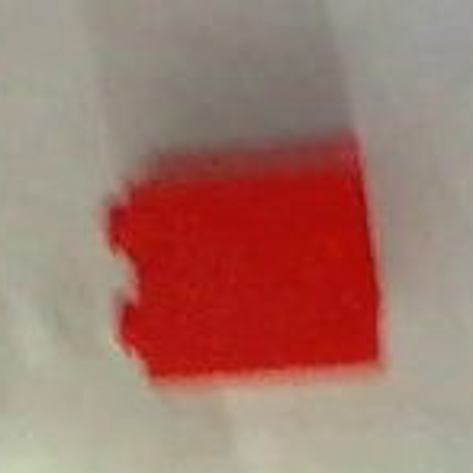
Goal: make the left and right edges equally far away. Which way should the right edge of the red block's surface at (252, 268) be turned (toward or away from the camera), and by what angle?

Turn it 7° away from the camera.

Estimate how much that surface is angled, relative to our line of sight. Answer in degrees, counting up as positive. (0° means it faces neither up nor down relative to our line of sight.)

-14

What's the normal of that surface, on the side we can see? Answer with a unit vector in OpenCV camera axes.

x=-0.12, y=0.21, z=-0.97

